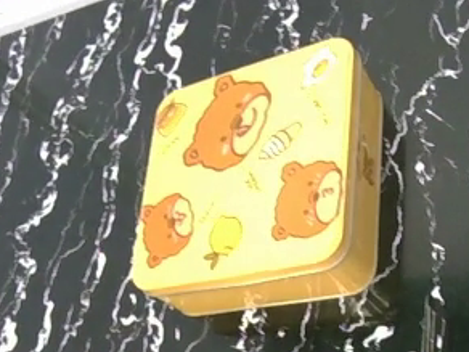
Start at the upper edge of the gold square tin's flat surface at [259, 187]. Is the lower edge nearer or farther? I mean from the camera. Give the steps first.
Normal (right, down, forward): [-0.55, -0.49, -0.68]
Result: Nearer.
